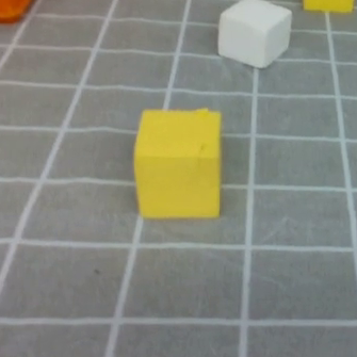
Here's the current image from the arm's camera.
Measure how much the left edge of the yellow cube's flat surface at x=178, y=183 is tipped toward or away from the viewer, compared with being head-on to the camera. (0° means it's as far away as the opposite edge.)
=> away from the viewer by 5°
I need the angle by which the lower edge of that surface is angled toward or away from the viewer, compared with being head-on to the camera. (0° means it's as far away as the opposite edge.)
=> away from the viewer by 40°
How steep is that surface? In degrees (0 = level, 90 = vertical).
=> 88°
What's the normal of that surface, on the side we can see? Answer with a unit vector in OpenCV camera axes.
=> [-0.07, 0.64, -0.76]
